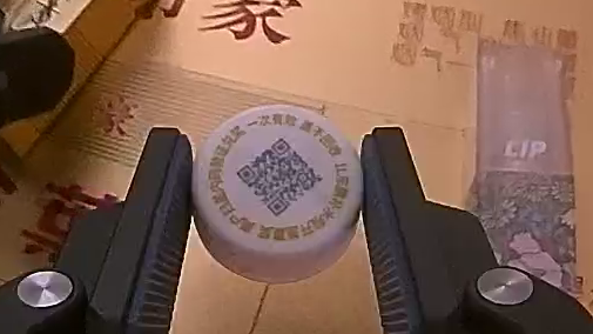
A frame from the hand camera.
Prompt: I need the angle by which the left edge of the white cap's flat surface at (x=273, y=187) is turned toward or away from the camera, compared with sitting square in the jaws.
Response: Away from the camera by 1°.

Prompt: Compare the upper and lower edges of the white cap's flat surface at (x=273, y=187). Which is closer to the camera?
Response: The lower edge.

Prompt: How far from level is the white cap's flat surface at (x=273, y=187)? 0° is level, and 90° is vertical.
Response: 6°.

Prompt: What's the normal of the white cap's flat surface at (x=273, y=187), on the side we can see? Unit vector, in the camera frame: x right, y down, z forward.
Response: (0.01, -0.38, -0.92)

